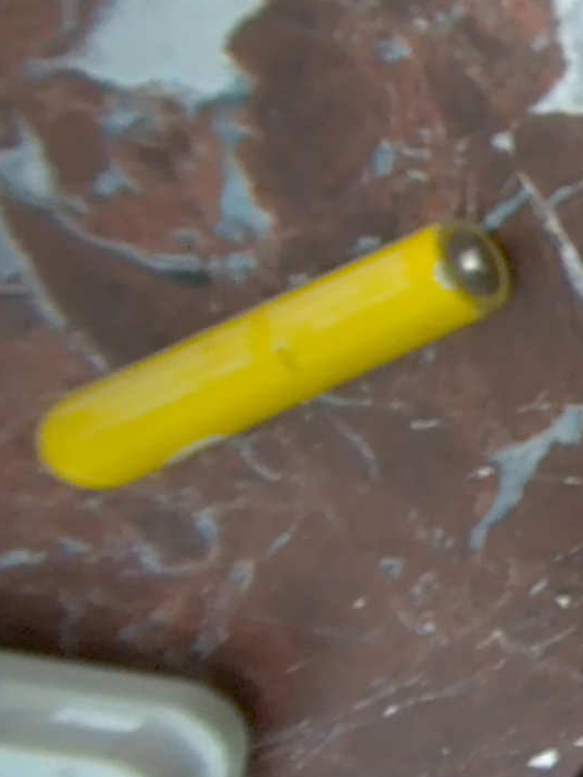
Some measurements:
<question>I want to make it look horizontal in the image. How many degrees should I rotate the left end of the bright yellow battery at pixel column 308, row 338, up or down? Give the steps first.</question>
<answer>Ends: left column 50, row 470; right column 495, row 242
Result: turn it up by 27°</answer>
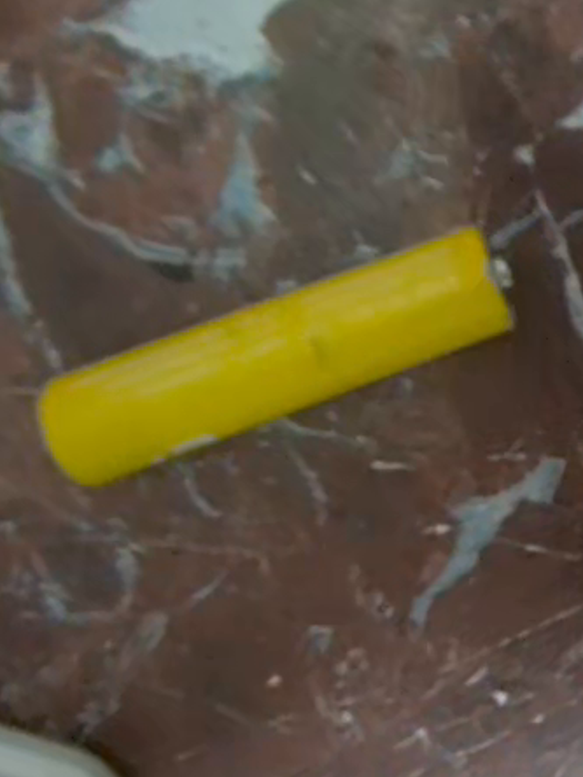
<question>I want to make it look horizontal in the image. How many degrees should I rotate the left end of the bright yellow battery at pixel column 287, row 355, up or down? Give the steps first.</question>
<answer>Ends: left column 48, row 449; right column 496, row 273
Result: turn it up by 21°</answer>
